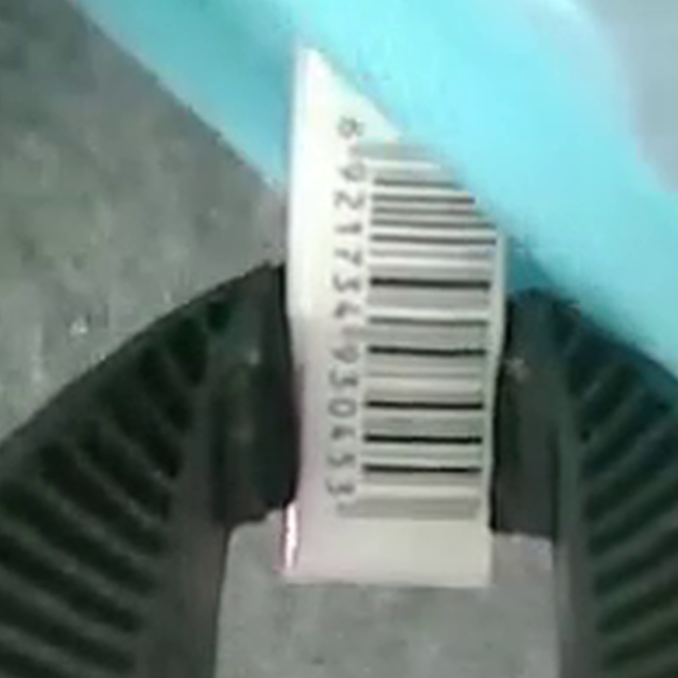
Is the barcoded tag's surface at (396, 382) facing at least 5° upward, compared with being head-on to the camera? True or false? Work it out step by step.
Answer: Normal (right, down, forward): x=-0.09, y=0.25, z=-0.96
Result: False
